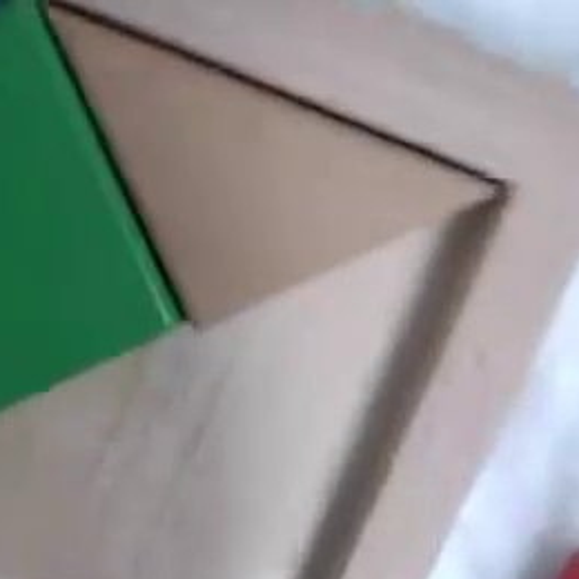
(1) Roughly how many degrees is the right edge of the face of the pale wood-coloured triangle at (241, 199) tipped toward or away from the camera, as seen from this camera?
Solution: 9 deg away
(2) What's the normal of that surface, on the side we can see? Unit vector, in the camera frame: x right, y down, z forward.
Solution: [0.20, 0.06, -0.98]
